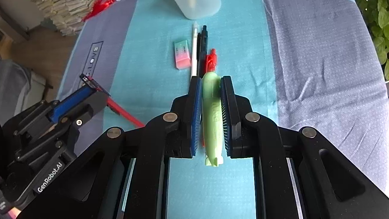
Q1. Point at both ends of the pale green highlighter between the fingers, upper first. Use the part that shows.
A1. <210, 71> and <214, 166>

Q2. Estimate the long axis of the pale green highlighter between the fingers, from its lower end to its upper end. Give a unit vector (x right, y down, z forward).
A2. x=-0.02, y=-1.00, z=-0.03

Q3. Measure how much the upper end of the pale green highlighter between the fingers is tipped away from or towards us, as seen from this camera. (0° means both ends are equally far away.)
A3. Towards us by 5°

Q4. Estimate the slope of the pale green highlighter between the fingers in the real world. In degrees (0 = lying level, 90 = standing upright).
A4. 13°

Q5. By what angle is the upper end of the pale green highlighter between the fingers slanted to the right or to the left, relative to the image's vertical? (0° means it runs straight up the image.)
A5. To the left by 2°

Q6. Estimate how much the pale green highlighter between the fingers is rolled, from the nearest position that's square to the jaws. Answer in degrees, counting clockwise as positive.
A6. -3

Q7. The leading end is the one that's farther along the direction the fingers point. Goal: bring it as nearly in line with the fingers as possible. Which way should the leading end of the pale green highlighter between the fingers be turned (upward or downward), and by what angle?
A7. Turn it downward by 53°

